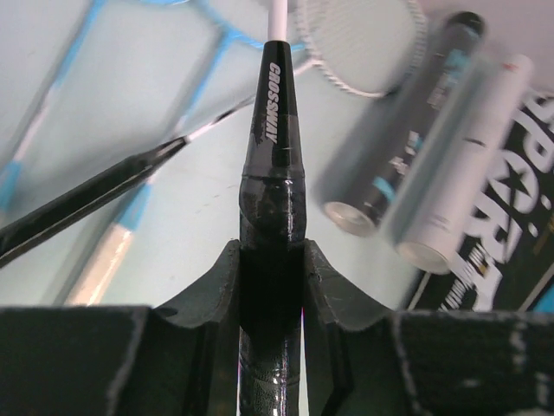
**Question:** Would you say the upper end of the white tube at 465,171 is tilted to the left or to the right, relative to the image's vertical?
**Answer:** To the right

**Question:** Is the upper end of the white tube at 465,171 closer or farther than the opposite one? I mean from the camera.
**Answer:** Farther

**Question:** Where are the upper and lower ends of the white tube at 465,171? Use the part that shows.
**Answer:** 521,55 and 417,267

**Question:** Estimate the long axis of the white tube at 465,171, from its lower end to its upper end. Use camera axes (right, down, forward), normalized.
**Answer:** (0.56, -0.75, 0.36)

